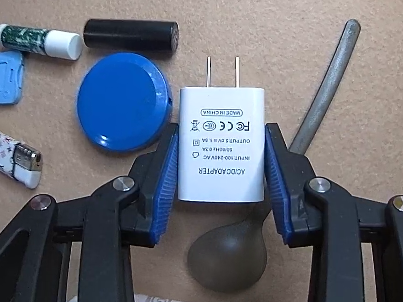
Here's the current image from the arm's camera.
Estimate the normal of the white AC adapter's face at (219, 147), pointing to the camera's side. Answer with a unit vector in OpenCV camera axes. (-0.13, 0.03, -0.99)
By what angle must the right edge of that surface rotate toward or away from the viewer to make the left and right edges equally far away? Turn it away from the viewer by 4 deg.
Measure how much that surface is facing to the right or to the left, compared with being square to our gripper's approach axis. Left by 5 deg.
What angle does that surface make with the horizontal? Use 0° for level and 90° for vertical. 4 deg.
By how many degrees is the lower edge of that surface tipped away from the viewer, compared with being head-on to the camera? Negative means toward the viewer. 1
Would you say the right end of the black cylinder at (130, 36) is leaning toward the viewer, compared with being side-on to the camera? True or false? True.
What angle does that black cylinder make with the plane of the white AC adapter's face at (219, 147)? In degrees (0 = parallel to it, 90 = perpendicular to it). 2 deg.
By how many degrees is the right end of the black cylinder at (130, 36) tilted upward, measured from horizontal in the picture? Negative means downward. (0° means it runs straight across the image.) -4
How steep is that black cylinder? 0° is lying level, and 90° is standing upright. 1 deg.
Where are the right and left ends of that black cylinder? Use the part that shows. (178, 39) and (82, 33)
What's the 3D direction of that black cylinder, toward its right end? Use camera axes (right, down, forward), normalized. (0.99, 0.11, -0.10)
